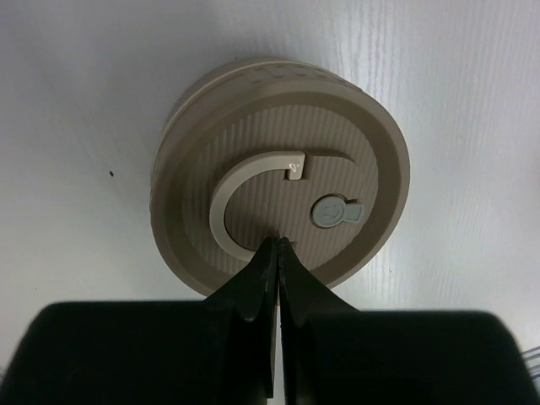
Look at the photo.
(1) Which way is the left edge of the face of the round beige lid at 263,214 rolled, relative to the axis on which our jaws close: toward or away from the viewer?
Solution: Toward the viewer
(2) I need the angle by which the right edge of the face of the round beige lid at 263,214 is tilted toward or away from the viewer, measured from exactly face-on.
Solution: Away from the viewer by 15°
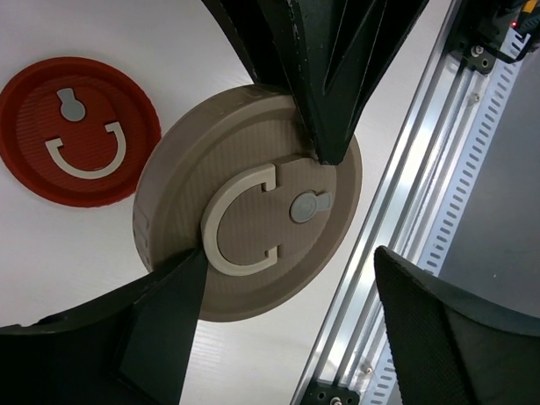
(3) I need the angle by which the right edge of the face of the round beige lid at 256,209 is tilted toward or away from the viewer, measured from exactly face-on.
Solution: Away from the viewer by 35°
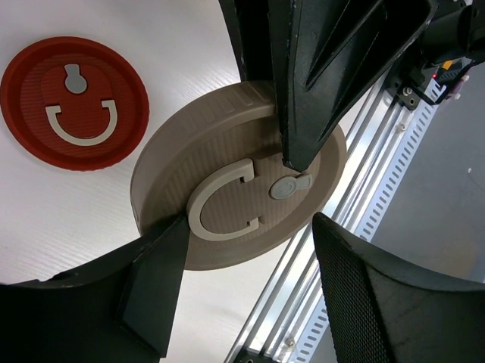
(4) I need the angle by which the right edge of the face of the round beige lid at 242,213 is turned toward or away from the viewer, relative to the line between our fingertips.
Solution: Away from the viewer by 27°
